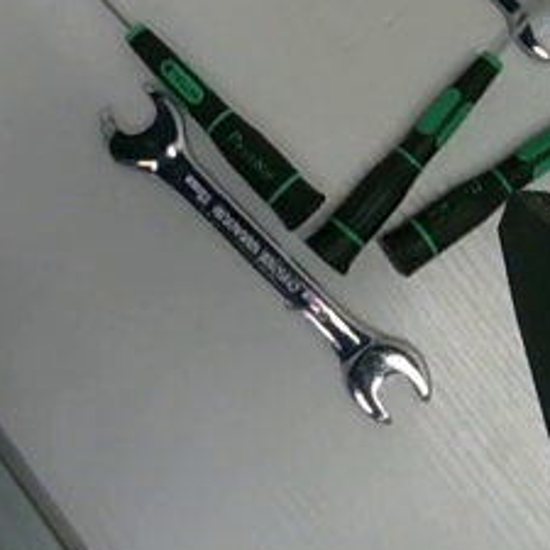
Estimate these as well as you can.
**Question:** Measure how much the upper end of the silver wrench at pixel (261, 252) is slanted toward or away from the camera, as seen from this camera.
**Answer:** 1° away from the camera.

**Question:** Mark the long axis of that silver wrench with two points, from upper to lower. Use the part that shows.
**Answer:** (114, 103) and (419, 410)

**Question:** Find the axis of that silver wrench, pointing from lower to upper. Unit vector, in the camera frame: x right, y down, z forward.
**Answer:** x=-0.71, y=-0.70, z=0.00

